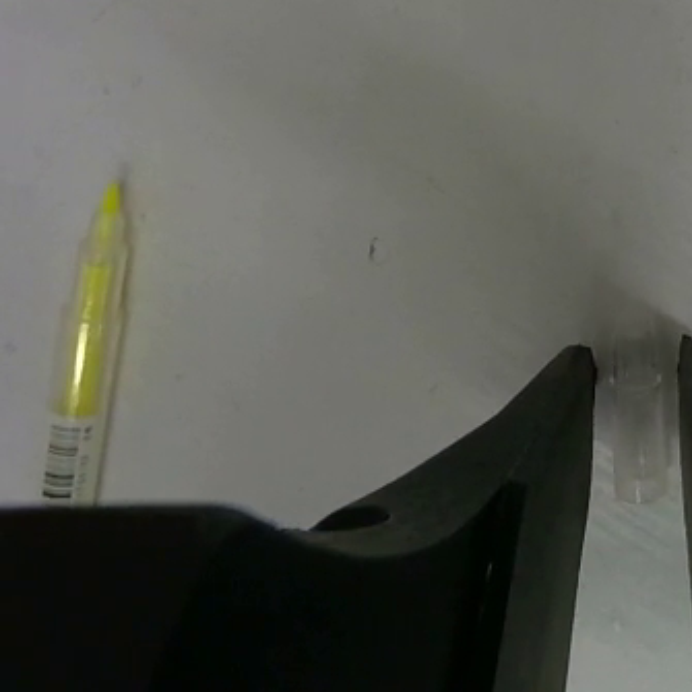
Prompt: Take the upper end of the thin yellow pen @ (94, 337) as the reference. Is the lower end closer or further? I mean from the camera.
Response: Further.

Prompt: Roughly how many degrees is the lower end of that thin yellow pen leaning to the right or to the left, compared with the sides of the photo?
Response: 8 degrees to the left.

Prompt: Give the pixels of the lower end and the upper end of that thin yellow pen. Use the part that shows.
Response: (69, 503) and (117, 180)

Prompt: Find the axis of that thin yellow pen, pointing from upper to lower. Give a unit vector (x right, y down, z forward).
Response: (-0.18, 0.87, 0.46)

